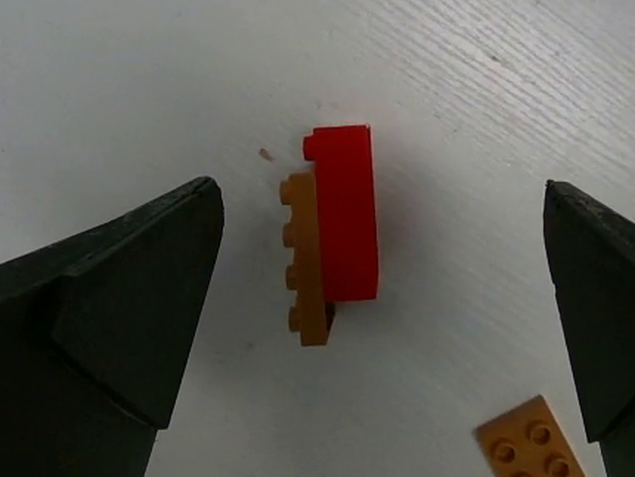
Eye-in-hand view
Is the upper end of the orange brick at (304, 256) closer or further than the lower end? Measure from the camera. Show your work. Ends: upper (297, 170); lower (313, 346)
Axis, lower to upper (right, down, forward): (-0.10, -0.97, -0.20)
Result: Closer.
